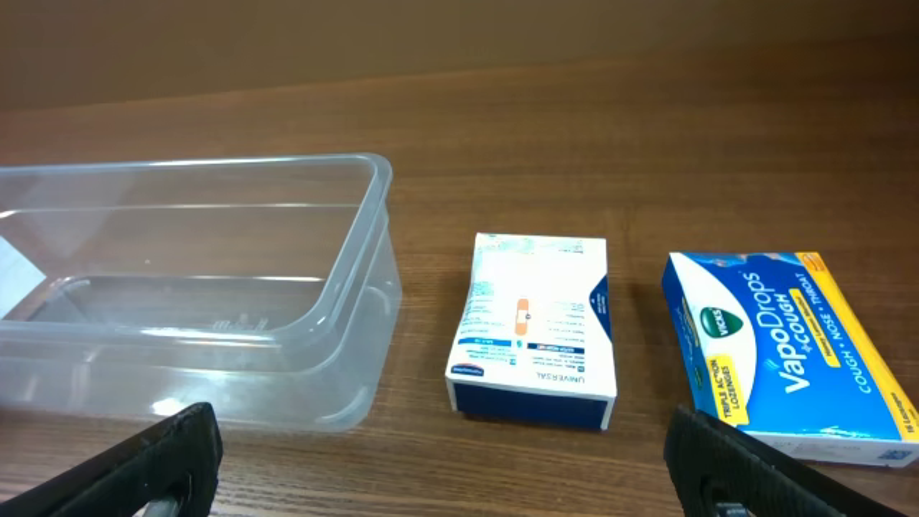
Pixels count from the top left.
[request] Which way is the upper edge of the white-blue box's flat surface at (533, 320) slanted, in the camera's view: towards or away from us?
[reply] away from us
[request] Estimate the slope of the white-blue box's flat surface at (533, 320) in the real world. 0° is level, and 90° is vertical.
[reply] 2°
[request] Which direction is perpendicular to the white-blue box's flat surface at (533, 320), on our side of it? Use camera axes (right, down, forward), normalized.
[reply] (-0.09, -0.70, -0.71)
